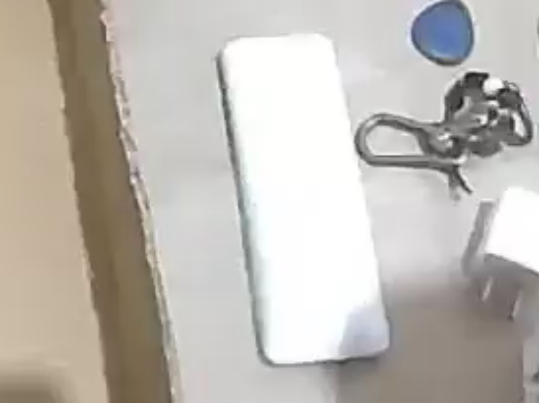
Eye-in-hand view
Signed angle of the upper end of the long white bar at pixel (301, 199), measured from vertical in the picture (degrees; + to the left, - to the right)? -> 9
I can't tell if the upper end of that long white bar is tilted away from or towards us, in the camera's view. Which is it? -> away
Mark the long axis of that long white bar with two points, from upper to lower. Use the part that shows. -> (270, 32) and (325, 368)
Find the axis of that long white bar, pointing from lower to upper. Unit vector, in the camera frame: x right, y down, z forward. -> [-0.14, -0.87, 0.47]
